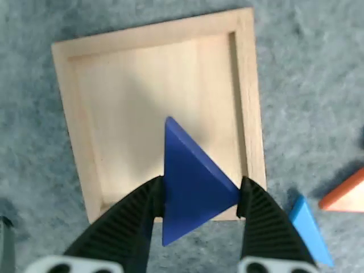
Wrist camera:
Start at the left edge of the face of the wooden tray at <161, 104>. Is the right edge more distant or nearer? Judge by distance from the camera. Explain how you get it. Normal (right, down, forward): x=-0.19, y=0.21, z=-0.96
Result: Nearer.
